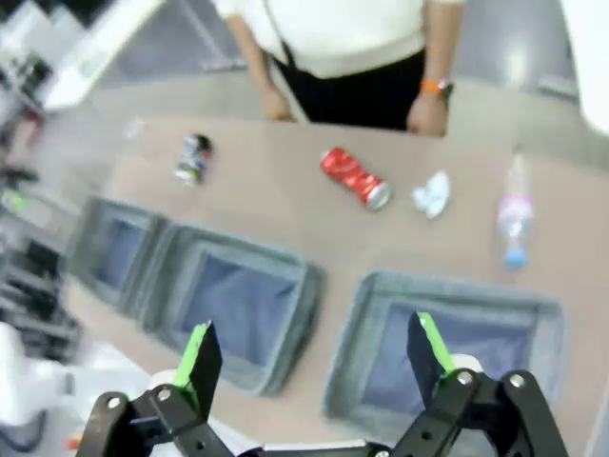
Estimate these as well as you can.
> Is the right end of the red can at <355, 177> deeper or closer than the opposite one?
closer
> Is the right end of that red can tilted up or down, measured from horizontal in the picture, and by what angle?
40° down
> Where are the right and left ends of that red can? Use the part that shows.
<385, 203> and <325, 152>
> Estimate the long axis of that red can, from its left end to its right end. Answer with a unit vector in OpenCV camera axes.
[0.57, 0.62, -0.54]
